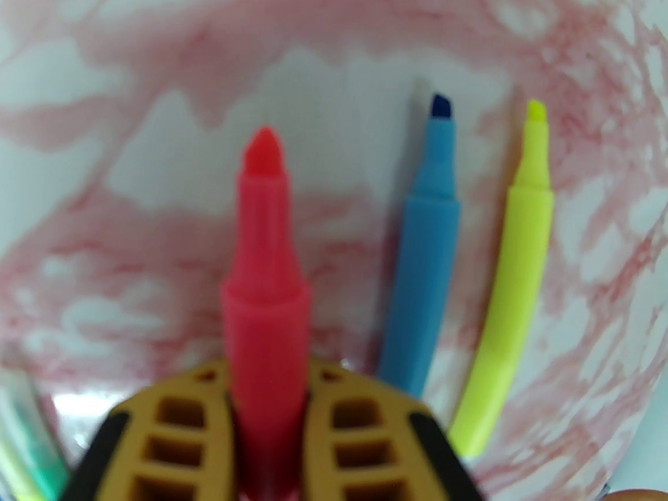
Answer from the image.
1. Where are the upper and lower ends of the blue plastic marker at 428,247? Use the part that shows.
439,94 and 398,395
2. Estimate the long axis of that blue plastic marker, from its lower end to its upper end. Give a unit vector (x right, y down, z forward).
[0.10, -0.98, -0.16]
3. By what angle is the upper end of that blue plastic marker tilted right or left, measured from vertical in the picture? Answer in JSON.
{"direction": "right", "degrees": 8}
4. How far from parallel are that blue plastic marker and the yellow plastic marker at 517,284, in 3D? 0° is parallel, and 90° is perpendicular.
1°
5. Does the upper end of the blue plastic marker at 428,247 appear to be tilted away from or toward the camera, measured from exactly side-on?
Toward
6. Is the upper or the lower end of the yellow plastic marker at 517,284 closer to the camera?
Upper
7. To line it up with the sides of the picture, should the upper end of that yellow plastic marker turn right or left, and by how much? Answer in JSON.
{"turn": "left", "degrees": 12}
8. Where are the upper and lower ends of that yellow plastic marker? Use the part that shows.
535,99 and 458,458
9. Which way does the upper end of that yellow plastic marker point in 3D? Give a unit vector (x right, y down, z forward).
[0.12, -0.98, -0.18]
